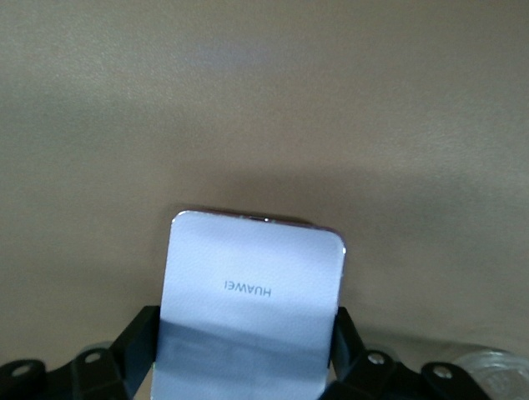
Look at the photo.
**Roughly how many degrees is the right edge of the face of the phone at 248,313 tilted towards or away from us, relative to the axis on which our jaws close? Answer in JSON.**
{"direction": "towards", "degrees": 5}

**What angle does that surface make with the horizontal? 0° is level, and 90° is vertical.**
13 degrees.

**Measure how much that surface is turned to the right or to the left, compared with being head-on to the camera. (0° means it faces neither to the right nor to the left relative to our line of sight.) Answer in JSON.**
{"direction": "left", "degrees": 9}

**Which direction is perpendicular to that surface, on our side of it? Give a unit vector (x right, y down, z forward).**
(-0.09, -0.02, -1.00)

